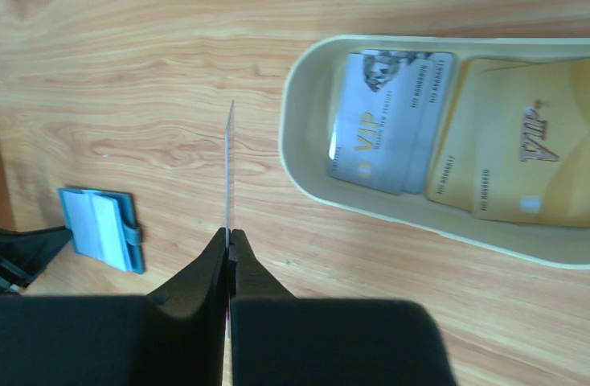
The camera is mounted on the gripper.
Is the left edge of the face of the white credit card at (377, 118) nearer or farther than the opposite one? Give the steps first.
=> Normal (right, down, forward): [-0.44, 0.25, -0.86]
Result: farther
